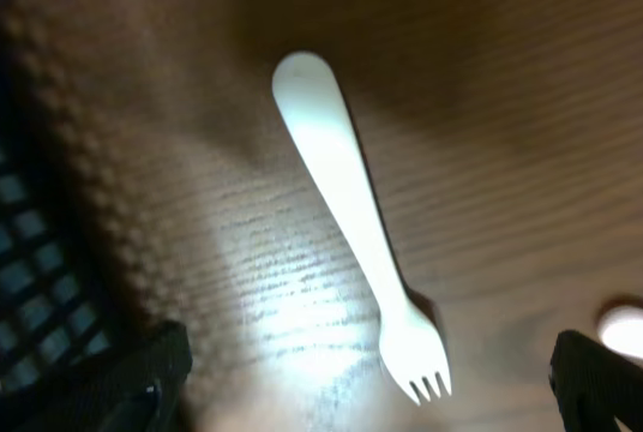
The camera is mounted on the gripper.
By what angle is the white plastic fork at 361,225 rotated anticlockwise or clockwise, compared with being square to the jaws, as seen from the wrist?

Anticlockwise by 22°.

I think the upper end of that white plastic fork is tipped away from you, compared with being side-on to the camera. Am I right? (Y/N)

N

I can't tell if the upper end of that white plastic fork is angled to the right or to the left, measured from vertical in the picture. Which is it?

Left.

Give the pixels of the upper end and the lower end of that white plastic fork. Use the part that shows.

291,54 and 434,399

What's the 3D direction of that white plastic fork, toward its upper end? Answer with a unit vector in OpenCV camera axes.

(-0.39, -0.89, -0.22)

